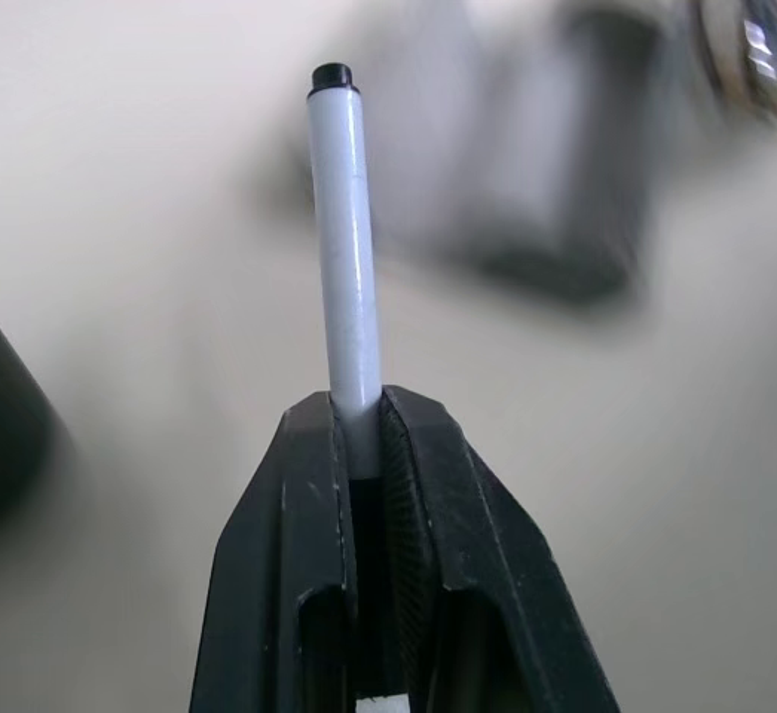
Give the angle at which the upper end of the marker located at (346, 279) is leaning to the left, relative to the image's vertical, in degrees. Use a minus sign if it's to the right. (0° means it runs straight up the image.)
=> 4
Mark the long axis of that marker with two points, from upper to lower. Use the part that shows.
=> (331, 64) and (360, 479)
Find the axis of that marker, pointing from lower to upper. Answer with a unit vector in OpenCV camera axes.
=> (-0.07, -1.00, 0.04)
